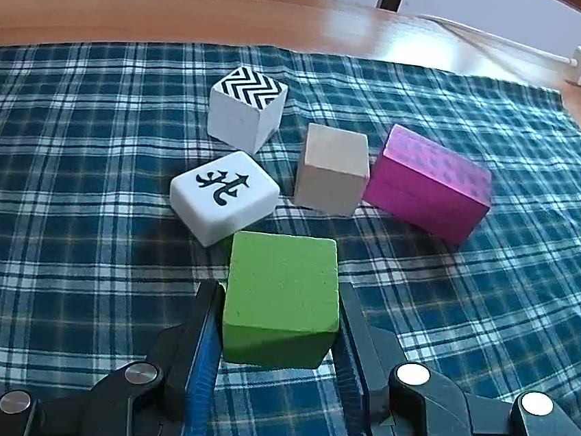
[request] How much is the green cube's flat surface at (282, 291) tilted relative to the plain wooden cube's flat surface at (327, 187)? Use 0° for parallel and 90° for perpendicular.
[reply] 88 deg
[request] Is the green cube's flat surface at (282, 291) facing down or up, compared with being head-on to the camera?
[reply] up
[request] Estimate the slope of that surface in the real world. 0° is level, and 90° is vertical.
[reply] 7 deg
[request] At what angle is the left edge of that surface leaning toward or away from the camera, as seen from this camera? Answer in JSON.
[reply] {"direction": "toward", "degrees": 6}
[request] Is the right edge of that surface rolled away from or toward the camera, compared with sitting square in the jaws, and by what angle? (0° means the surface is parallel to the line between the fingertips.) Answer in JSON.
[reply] {"direction": "away", "degrees": 3}
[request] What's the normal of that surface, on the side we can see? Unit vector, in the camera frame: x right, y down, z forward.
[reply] x=0.10, y=-0.61, z=-0.79
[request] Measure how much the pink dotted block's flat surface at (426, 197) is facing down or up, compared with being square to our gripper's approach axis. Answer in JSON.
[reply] {"direction": "down", "degrees": 24}
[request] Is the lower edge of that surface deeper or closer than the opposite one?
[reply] deeper
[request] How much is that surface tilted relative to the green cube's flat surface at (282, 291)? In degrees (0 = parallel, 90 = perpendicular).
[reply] 83 deg
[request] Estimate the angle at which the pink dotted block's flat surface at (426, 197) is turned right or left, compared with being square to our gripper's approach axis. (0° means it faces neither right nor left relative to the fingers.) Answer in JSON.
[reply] {"direction": "left", "degrees": 26}
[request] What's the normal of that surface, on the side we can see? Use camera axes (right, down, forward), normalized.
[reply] x=-0.38, y=0.63, z=-0.68
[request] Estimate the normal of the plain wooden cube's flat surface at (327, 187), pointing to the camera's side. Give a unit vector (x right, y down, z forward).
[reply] x=-0.09, y=0.76, z=-0.64
